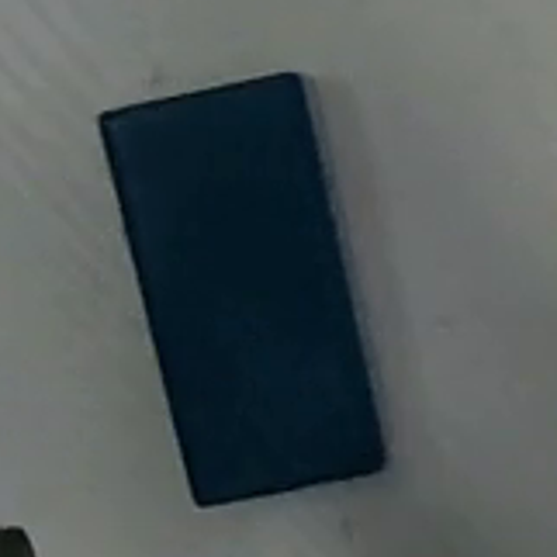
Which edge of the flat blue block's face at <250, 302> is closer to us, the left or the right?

Right

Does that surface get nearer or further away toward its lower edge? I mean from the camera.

Further away

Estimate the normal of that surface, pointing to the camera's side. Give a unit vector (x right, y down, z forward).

[-0.14, 0.12, -0.98]

